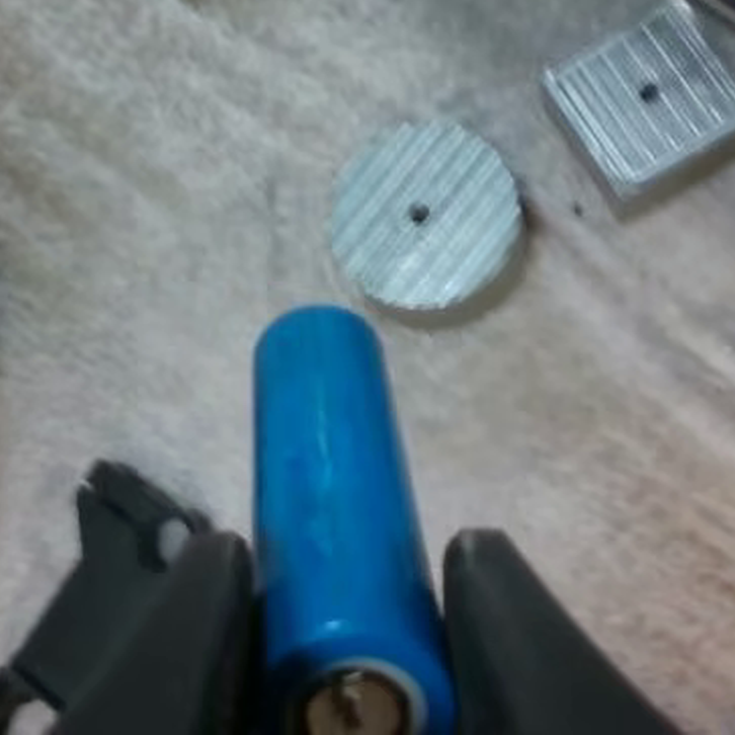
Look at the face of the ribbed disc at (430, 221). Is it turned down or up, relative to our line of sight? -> up
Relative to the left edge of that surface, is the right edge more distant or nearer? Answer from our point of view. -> nearer
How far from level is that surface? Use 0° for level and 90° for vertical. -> 2 deg
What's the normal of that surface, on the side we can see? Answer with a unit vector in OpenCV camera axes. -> x=-0.23, y=-0.19, z=-0.95
